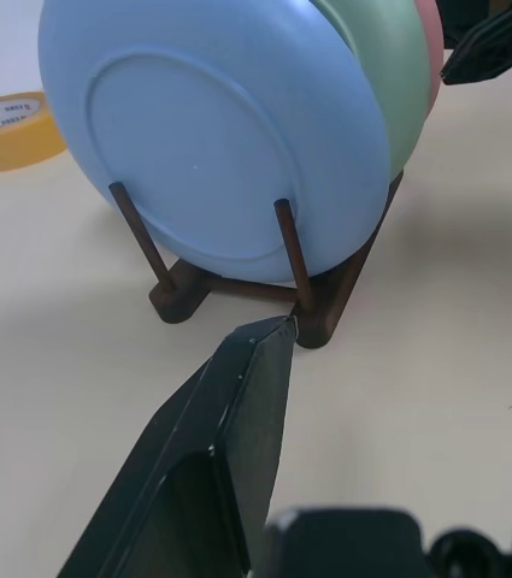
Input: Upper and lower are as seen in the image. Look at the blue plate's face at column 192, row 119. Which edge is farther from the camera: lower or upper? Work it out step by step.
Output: Normal (right, down, forward): [-0.39, 0.71, -0.59]
Result: Lower
